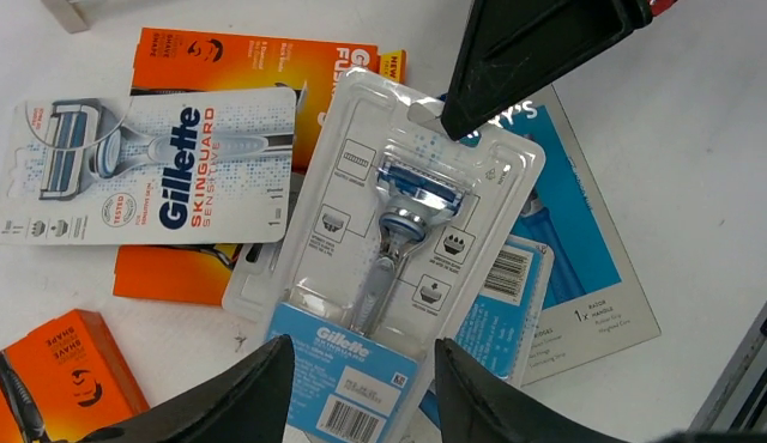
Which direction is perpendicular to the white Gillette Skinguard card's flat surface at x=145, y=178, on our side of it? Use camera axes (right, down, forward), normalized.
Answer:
(-0.11, -0.33, -0.94)
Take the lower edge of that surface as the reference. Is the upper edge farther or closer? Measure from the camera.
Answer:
farther
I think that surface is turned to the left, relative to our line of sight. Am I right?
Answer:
yep
